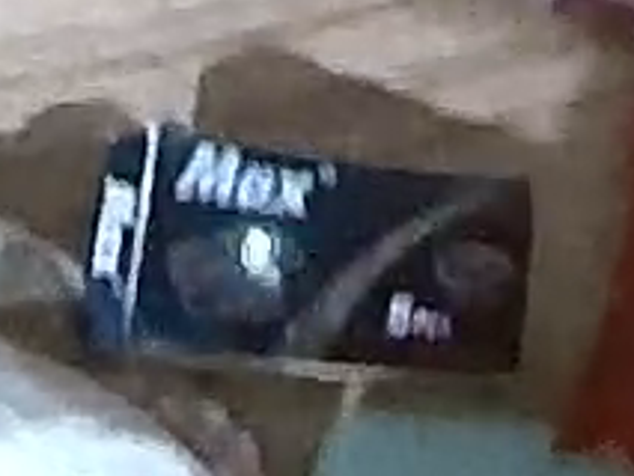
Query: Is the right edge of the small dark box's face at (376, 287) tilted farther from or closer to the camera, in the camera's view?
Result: Farther.
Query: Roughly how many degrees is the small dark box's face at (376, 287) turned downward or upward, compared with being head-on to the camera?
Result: Up by 6°.
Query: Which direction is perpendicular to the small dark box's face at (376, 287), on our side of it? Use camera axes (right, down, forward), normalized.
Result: (0.45, -0.12, -0.89)
